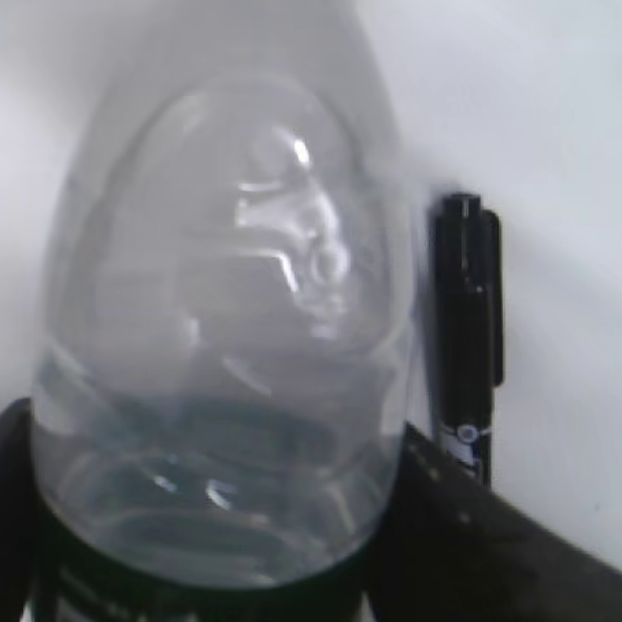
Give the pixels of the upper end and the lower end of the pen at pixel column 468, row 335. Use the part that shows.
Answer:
column 472, row 193 and column 465, row 482
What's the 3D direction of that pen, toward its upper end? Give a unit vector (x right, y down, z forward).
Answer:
[-0.03, -0.95, -0.32]
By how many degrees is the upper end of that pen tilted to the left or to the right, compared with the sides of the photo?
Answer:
to the right by 1 degree
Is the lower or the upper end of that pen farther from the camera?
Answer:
the lower end
